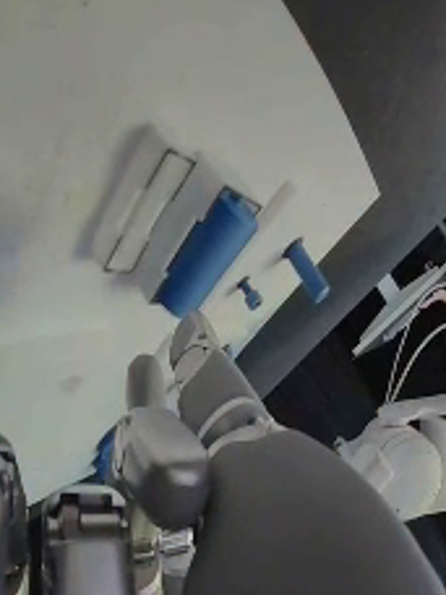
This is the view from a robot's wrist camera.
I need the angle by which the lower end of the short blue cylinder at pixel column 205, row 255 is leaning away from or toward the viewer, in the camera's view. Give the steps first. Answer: Ends: lower column 165, row 310; upper column 247, row 201
Axis, upper to lower (right, down, forward): [-0.66, 0.64, 0.40]
Result: 22° away
